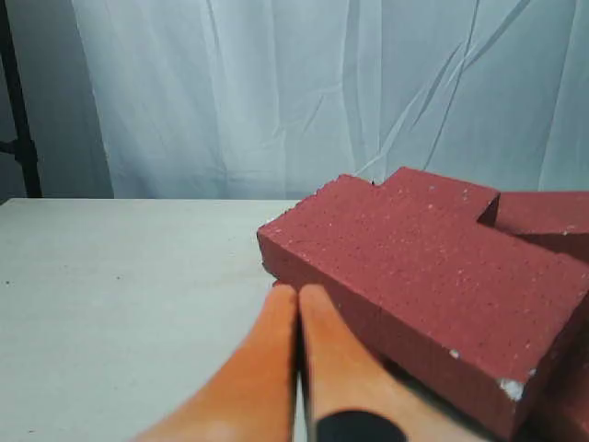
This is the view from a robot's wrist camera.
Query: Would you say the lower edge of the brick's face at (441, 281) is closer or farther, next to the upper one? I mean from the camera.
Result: closer
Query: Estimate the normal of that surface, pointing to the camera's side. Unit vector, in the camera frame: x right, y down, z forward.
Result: (-0.15, -0.78, -0.60)
